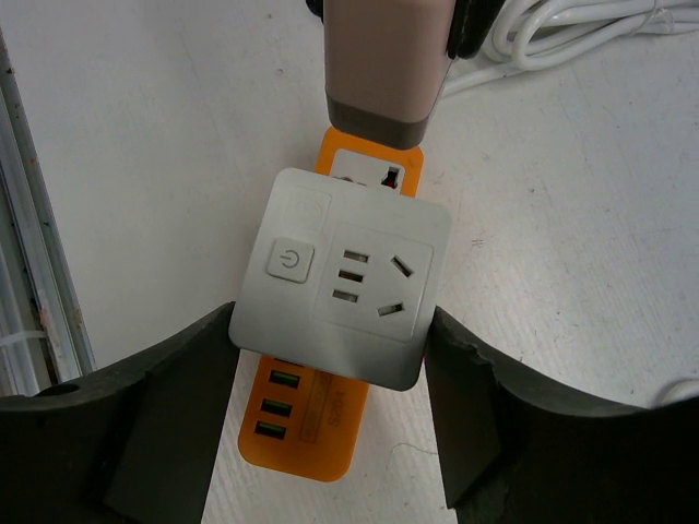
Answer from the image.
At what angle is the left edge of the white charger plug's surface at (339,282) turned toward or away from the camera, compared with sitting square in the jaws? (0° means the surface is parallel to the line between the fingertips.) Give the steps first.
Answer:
Normal (right, down, forward): x=0.02, y=-0.19, z=-0.98
Line between the fingertips: x=1.00, y=0.01, z=0.00
Result: 1° toward
